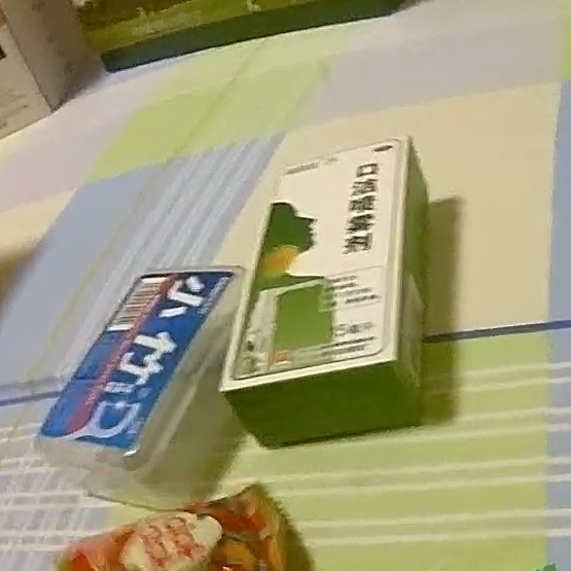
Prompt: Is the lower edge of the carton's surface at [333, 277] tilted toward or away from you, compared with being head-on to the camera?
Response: toward

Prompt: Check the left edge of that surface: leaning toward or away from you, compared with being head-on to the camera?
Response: away

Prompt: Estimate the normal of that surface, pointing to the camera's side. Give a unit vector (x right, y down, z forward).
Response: x=-0.38, y=-0.69, z=-0.61

